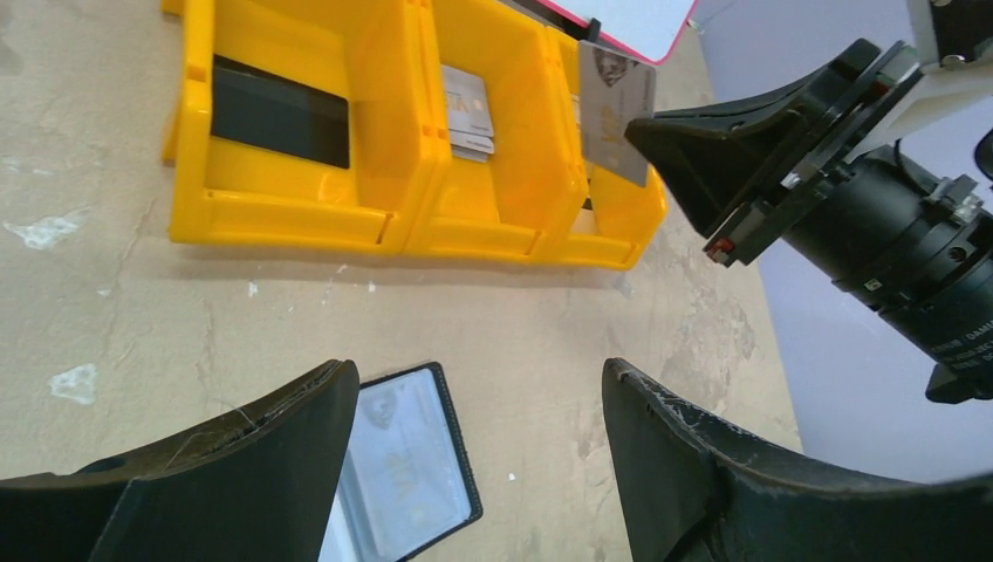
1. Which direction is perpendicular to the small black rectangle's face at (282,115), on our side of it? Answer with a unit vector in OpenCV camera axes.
x=0.63, y=-0.26, z=-0.74
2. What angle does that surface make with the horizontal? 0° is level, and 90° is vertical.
1 degree
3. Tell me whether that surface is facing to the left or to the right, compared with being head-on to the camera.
right
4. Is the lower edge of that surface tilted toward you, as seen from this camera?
yes
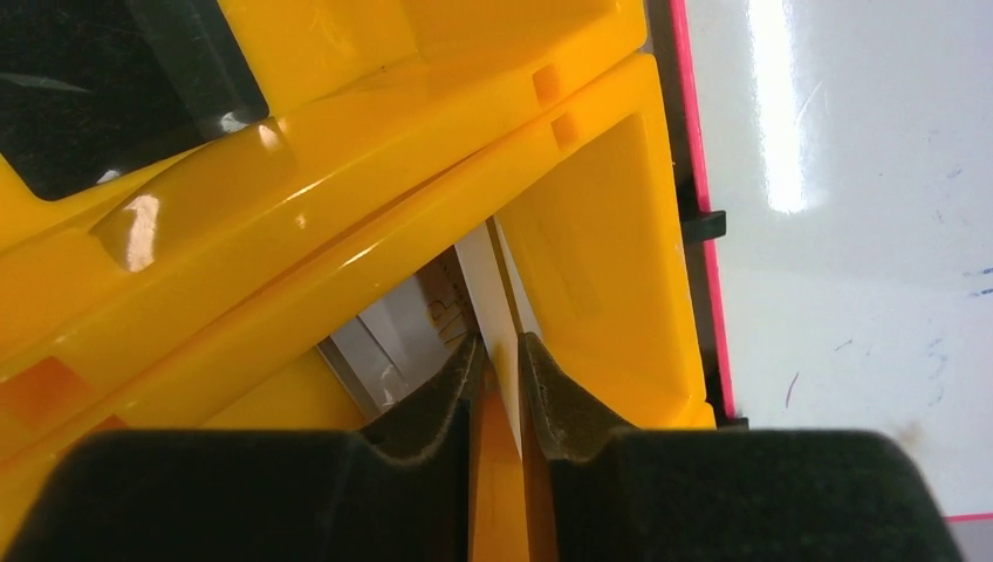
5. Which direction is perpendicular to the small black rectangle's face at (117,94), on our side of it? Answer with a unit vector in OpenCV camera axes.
x=0.64, y=0.20, z=-0.74
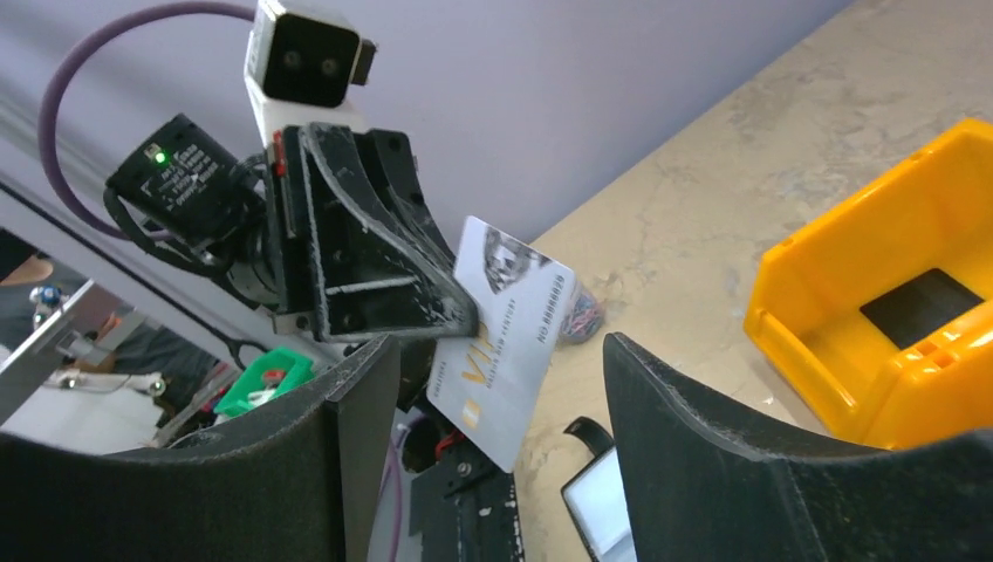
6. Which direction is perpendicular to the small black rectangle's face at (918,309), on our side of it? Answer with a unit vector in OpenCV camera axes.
x=-0.63, y=-0.61, z=-0.47
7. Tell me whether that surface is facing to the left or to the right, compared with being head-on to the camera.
left
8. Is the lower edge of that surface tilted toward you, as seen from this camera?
yes
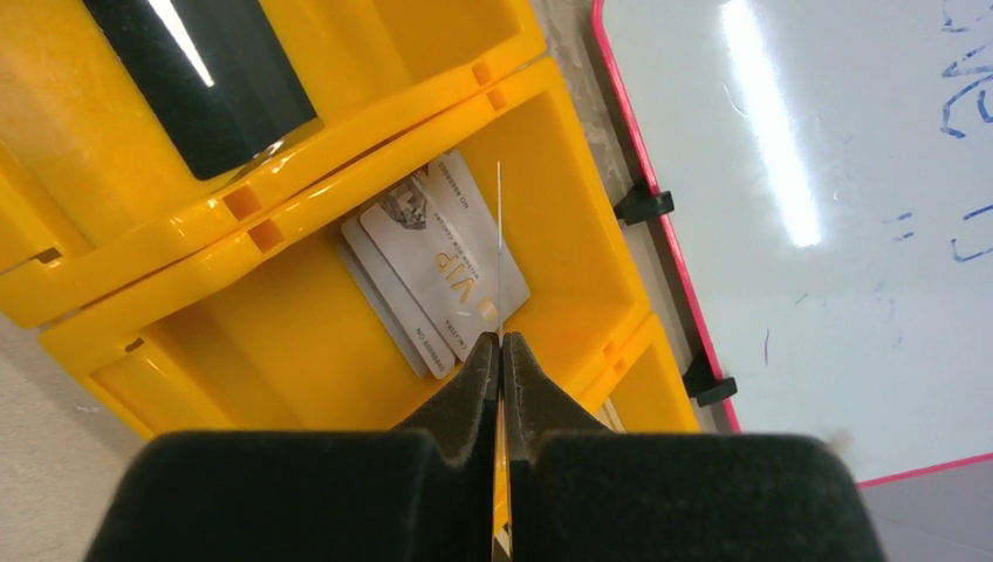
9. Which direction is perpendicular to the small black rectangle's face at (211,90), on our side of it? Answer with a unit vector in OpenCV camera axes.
x=0.60, y=0.01, z=-0.80
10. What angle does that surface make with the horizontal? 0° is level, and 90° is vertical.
1 degree
